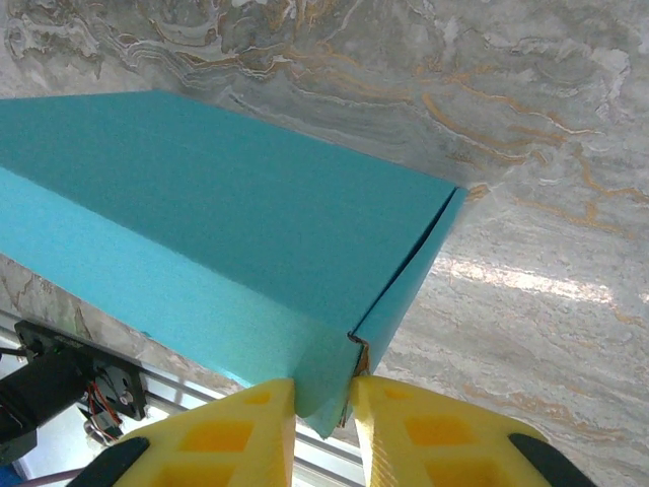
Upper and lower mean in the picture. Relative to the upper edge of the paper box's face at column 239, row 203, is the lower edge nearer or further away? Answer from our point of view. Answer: Nearer
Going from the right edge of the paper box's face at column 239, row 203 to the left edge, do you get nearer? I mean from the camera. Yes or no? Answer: Yes
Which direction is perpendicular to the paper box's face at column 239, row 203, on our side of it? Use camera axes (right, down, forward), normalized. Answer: [0.18, -0.86, -0.48]
